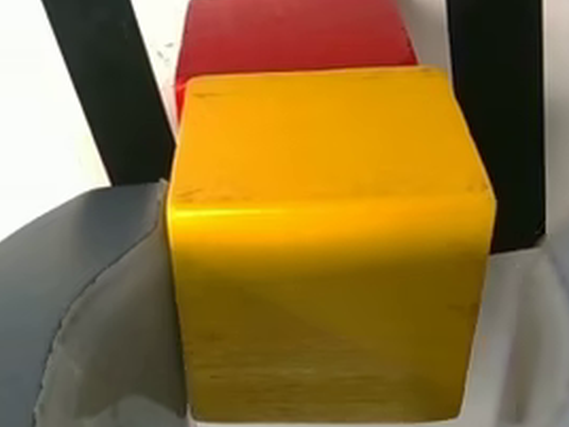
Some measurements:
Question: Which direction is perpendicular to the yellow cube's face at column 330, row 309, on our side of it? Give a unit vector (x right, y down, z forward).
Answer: x=0.02, y=0.49, z=-0.87

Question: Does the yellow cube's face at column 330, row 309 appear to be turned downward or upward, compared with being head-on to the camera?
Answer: Downward.

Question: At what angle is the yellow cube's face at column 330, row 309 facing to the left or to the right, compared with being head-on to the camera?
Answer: To the right by 4 degrees.

